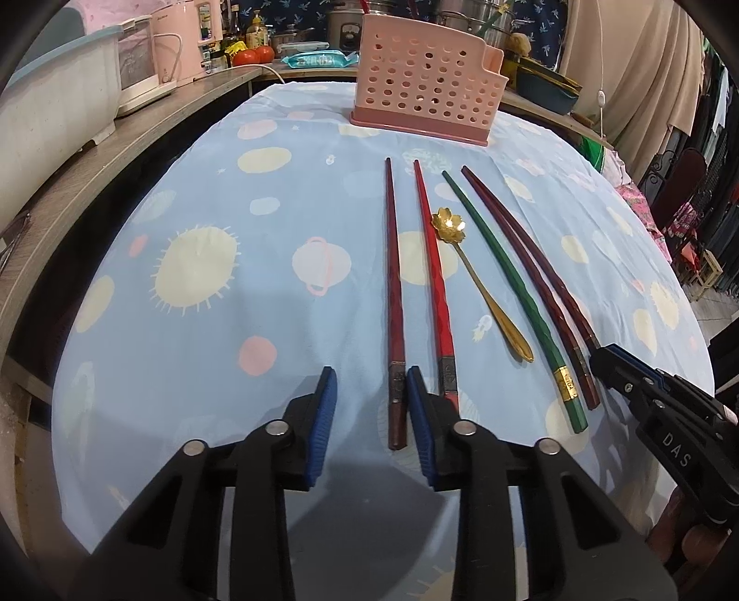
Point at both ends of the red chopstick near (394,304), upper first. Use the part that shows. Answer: (387,157) and (397,450)
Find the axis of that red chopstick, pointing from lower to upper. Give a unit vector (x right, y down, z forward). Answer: (0.03, -0.81, 0.58)
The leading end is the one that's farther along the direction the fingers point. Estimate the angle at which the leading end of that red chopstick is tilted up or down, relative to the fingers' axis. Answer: up by 39°
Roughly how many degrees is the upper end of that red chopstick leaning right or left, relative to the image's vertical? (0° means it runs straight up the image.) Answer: left by 2°
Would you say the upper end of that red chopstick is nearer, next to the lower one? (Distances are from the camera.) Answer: no
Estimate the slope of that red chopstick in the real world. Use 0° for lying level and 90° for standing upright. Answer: 1°
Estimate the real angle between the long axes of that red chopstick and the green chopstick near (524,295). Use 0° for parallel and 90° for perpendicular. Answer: 12°
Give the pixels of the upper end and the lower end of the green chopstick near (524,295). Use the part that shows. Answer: (442,171) and (582,431)
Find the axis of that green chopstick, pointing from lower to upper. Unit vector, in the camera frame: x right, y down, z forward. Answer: (-0.19, -0.80, 0.56)
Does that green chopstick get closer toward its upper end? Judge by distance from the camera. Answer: no
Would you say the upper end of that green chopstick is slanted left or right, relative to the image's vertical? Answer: left
